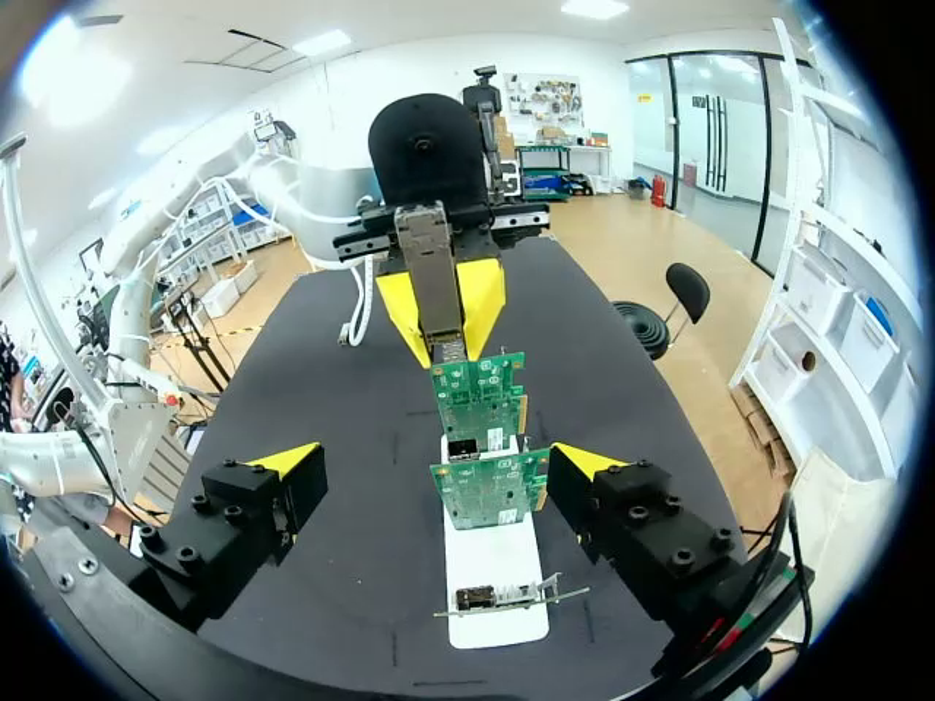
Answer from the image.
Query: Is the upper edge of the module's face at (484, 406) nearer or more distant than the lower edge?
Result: nearer
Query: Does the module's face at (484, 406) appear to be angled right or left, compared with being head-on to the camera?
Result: right
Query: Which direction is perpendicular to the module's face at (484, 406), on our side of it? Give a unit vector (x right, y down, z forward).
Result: x=0.11, y=0.64, z=-0.76
